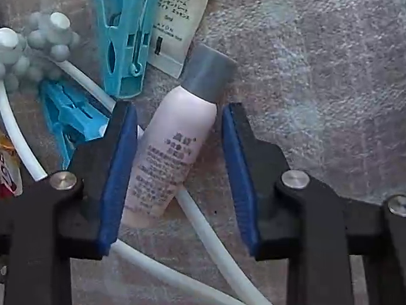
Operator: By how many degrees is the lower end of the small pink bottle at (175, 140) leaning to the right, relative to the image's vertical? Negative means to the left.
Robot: -25
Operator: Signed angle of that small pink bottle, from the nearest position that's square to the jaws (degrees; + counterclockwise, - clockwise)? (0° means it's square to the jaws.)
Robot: -26
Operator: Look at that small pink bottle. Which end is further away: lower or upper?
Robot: The lower end
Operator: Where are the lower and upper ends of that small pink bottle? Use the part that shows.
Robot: (132, 227) and (217, 50)
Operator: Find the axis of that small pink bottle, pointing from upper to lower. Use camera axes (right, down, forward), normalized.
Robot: [-0.42, 0.89, 0.19]
